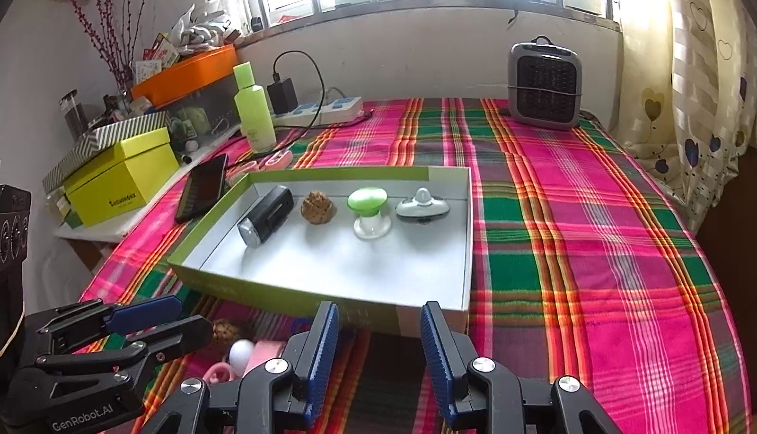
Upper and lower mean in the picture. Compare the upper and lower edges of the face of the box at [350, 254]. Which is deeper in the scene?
the upper edge
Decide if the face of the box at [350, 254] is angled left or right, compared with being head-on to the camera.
left
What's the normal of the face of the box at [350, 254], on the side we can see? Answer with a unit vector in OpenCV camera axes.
[-0.15, -0.77, -0.62]
